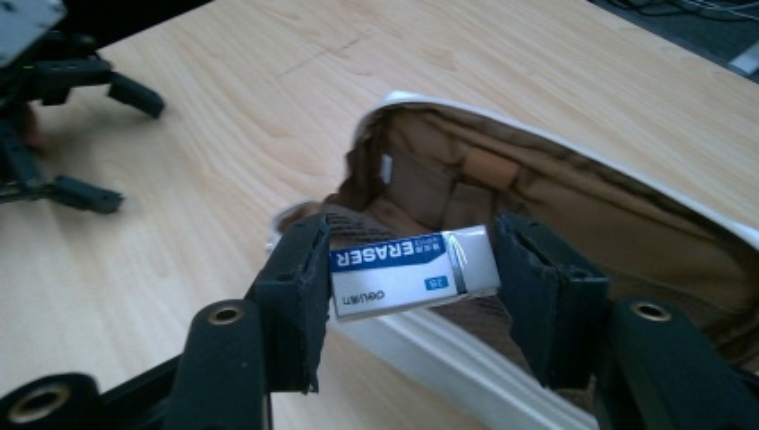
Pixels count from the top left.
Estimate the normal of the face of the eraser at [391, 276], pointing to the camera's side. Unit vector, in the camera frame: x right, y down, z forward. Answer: x=-0.05, y=-0.30, z=-0.95
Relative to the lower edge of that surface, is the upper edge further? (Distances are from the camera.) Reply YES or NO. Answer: YES
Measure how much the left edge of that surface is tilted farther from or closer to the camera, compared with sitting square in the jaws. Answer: 4 degrees farther
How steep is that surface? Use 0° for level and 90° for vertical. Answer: 14 degrees
